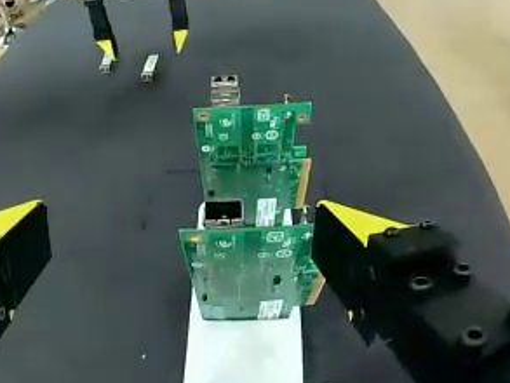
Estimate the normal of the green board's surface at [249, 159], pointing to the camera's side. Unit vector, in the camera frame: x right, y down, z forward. (0.07, 0.81, -0.58)
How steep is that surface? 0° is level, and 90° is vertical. 89°.
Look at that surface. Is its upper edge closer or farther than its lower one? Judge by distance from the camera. Closer.
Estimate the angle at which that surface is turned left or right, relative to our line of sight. Right by 6°.
